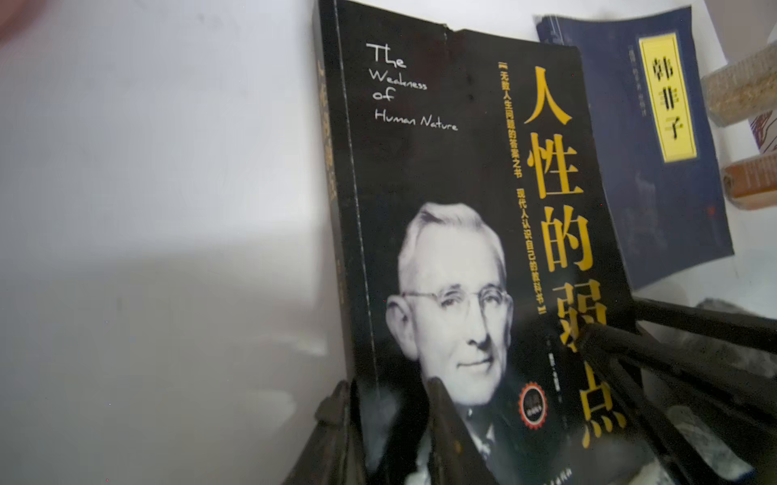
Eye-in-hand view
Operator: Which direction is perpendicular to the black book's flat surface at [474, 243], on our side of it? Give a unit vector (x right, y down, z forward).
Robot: (0.37, -0.15, -0.92)
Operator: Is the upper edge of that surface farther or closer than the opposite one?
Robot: farther
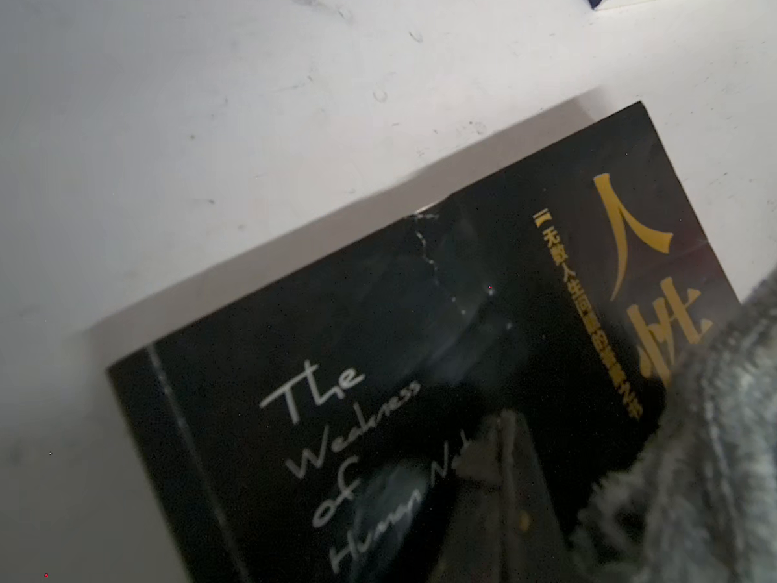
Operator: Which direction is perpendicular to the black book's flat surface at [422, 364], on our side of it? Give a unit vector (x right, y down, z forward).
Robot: (0.15, -0.07, -0.99)
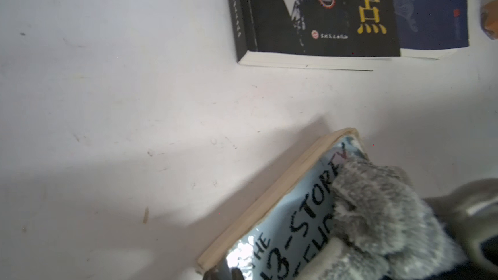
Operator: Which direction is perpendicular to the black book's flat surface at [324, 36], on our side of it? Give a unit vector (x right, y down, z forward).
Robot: (0.46, -0.19, -0.87)
